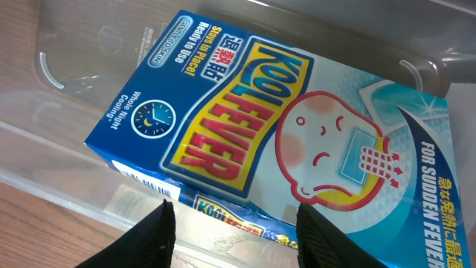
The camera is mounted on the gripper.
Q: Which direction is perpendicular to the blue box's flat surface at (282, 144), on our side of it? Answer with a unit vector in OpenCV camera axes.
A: x=0.09, y=-0.38, z=-0.92
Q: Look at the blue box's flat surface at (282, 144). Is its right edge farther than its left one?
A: Yes.
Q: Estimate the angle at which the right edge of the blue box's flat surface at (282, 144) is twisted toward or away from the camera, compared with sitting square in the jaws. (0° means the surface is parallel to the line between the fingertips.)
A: Away by 5°.
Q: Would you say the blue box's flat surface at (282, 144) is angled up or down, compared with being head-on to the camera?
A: Up.
